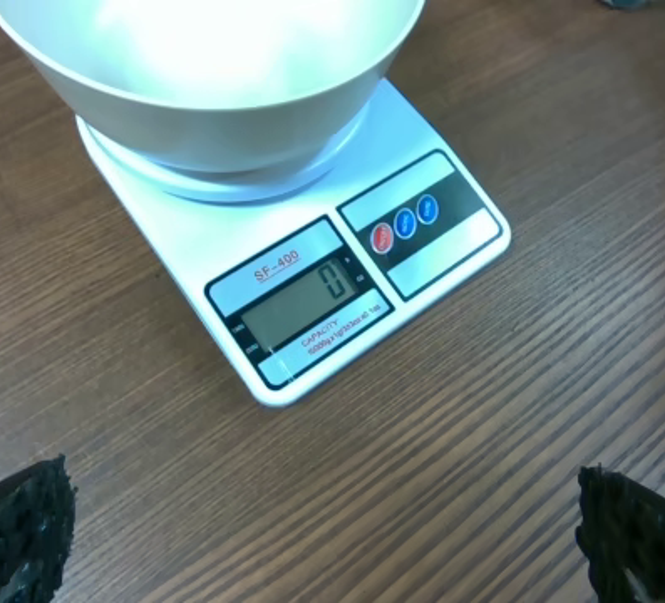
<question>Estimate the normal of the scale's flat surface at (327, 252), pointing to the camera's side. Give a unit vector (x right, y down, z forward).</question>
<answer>(0.17, -0.29, -0.94)</answer>
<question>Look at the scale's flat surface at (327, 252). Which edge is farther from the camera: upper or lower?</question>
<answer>upper</answer>
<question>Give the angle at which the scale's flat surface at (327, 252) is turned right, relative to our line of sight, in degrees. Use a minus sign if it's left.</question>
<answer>10</answer>
